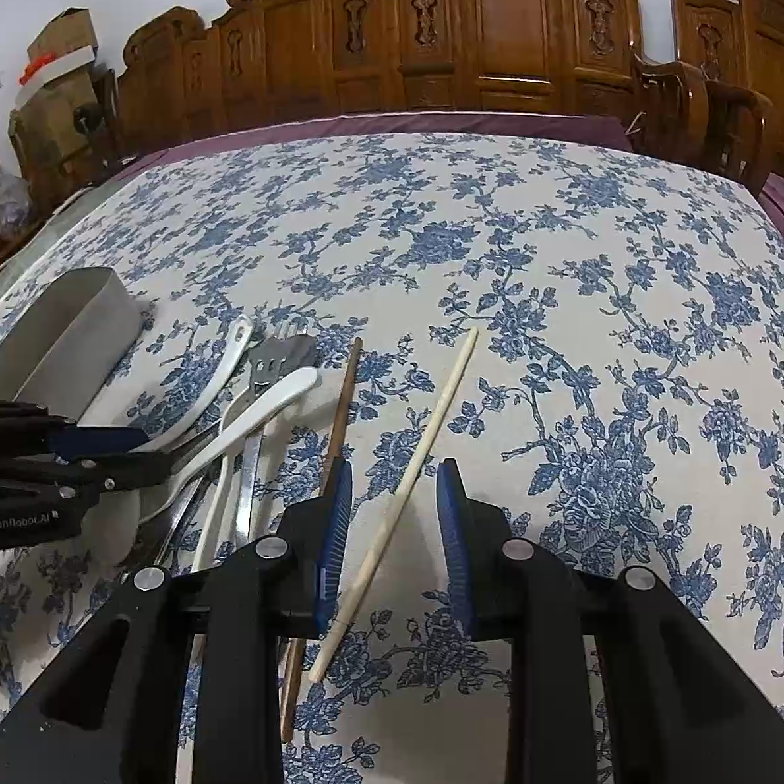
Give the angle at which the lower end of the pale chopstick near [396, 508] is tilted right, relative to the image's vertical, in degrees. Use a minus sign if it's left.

-25

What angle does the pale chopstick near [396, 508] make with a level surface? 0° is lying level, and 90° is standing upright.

1 degree

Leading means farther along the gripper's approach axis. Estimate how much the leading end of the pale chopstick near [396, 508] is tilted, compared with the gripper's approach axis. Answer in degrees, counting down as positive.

-39

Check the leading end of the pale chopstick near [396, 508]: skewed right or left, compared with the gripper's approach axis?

right

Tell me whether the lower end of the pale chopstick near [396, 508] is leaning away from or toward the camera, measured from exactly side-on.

toward

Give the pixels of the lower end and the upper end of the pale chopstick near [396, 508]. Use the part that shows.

[310, 681] and [474, 327]

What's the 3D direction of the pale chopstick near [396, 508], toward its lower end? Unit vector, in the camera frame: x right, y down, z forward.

x=-0.40, y=0.76, z=-0.50

